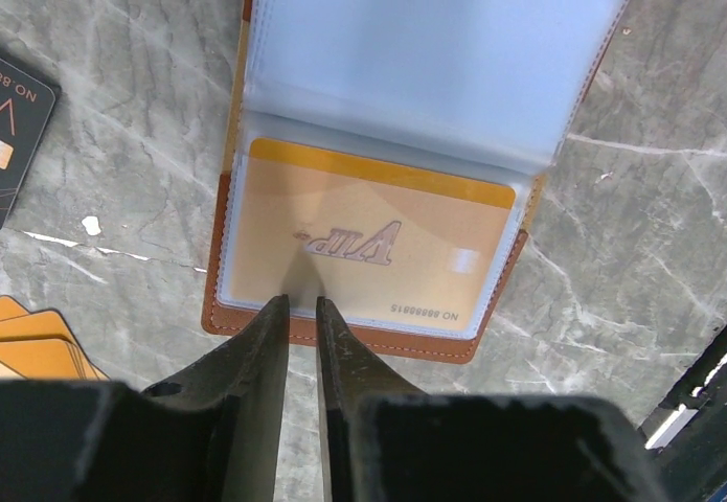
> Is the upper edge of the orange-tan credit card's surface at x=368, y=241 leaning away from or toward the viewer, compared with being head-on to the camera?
toward the viewer
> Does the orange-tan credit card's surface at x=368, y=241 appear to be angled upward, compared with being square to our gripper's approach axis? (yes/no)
yes
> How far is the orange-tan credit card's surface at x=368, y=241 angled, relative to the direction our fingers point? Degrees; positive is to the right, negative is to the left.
4
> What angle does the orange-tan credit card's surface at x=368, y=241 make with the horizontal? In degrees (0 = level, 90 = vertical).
3°
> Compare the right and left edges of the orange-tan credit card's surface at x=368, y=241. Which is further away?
the right edge
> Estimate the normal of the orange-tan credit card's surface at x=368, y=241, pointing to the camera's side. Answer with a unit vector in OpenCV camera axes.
x=0.15, y=0.42, z=-0.90
